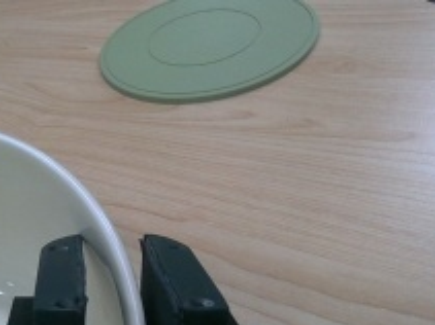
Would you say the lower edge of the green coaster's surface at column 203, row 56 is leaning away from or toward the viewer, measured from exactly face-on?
Toward.
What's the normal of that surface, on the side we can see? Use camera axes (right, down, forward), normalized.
x=-0.05, y=-0.75, z=-0.66
